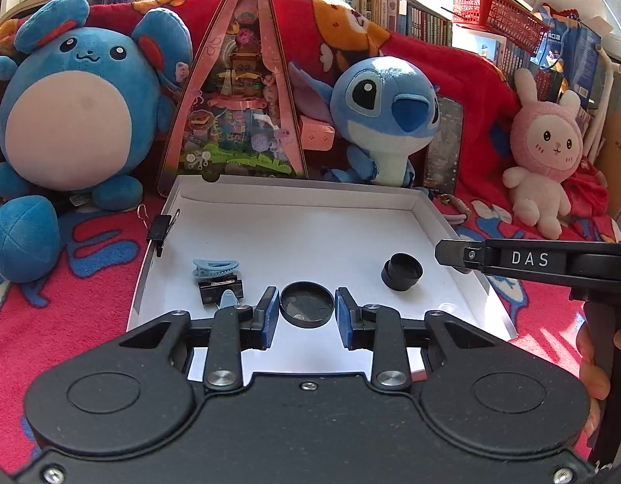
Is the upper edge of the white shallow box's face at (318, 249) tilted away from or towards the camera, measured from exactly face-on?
Away.

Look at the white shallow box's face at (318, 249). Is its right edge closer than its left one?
No.

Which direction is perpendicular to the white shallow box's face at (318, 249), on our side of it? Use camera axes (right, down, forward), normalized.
x=0.20, y=-0.72, z=-0.66

